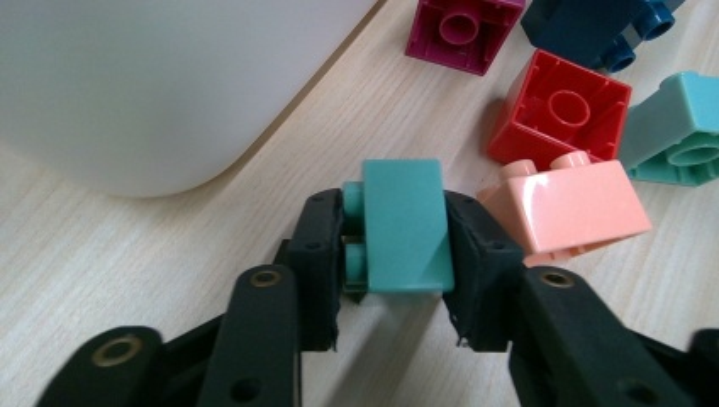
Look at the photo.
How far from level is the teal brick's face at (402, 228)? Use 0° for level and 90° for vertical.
2°

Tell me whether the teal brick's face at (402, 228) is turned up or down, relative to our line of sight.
Up

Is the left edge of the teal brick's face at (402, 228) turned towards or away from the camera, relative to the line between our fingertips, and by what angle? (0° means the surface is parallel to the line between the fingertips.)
Towards the camera by 2°

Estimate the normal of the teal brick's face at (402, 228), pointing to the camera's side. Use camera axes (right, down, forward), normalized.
x=0.03, y=-0.34, z=-0.94

